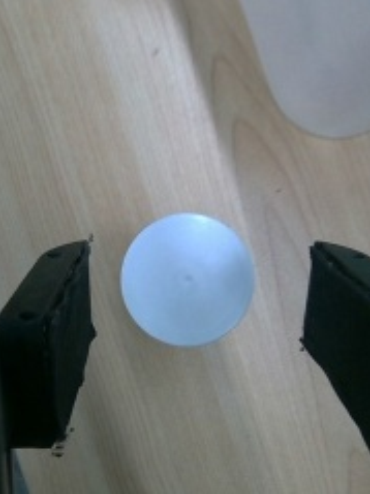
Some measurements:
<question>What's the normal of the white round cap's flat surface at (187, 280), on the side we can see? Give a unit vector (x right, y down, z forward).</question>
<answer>[0.08, -0.14, -0.99]</answer>
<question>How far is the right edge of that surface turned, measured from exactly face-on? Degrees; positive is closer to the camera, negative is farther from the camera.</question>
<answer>-5</answer>
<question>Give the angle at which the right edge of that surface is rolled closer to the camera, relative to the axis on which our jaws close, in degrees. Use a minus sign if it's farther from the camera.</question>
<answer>-1</answer>
